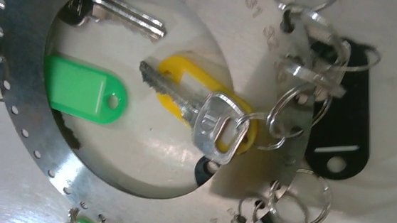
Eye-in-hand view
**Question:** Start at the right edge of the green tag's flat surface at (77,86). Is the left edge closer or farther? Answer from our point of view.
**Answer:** Farther

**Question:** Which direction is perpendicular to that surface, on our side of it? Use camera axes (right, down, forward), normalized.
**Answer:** [-0.31, 0.10, -0.95]

